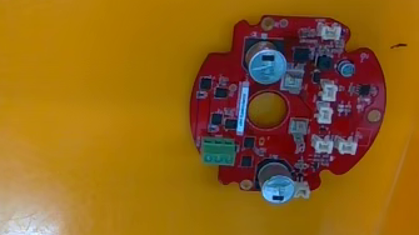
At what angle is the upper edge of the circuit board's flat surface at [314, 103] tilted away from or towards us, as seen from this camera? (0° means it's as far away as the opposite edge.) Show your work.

Normal (right, down, forward): x=0.03, y=0.38, z=-0.92
Result: Towards by 21°

